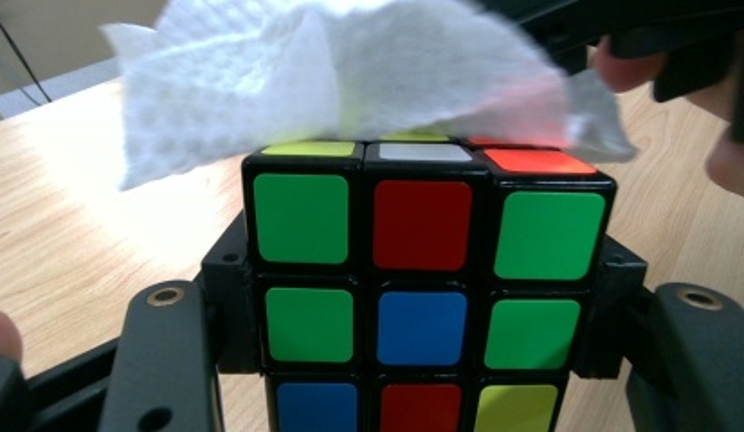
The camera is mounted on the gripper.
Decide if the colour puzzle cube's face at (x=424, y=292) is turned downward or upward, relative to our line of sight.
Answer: down
